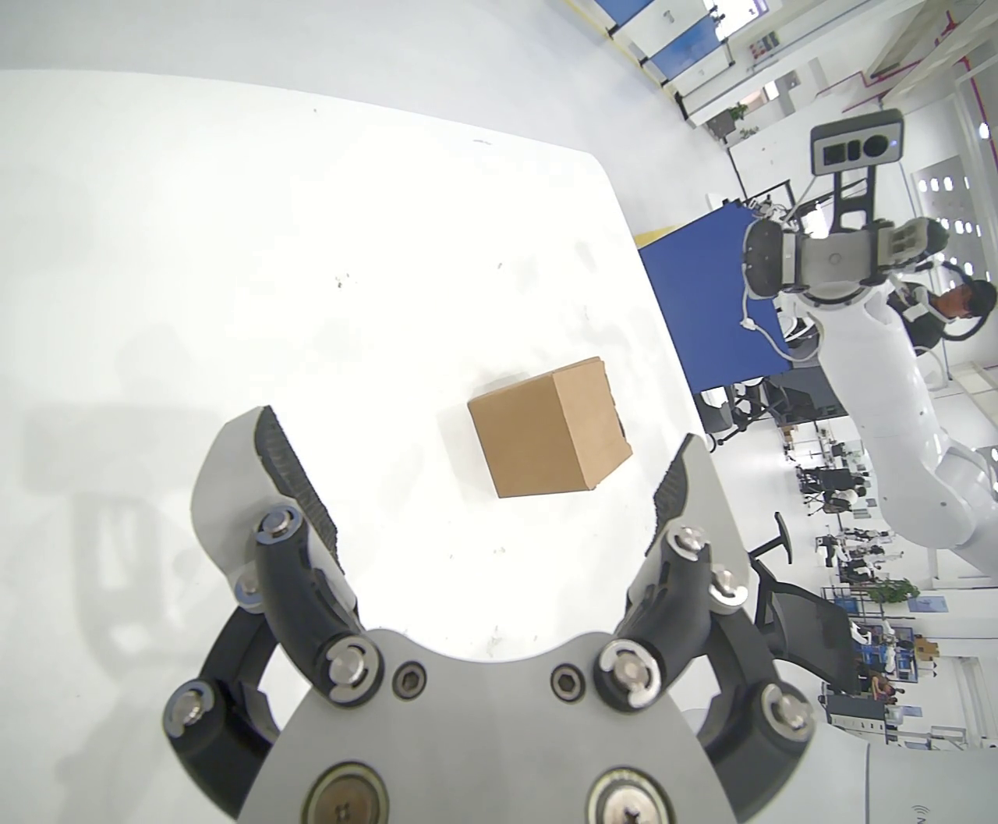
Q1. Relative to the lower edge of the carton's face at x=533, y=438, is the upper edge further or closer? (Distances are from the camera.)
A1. closer

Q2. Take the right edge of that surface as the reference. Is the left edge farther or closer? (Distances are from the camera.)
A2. farther

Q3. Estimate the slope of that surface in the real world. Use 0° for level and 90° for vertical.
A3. 80 degrees

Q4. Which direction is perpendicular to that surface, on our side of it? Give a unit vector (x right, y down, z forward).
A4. [-0.47, 0.23, -0.85]

